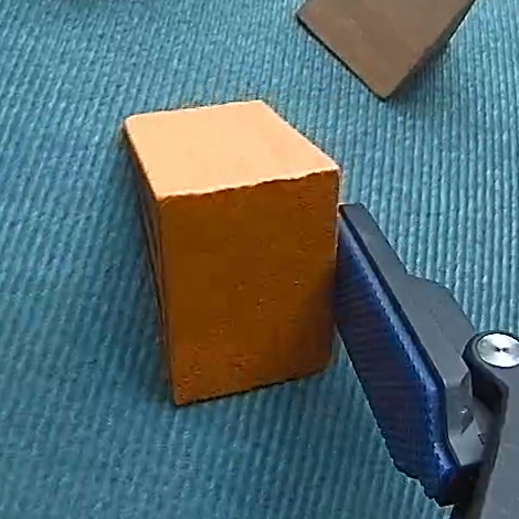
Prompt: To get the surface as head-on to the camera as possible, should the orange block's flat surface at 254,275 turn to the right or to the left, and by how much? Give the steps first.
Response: Normal (right, down, forward): (0.32, 0.49, -0.81)
Result: Turn it 21 degrees to the left.

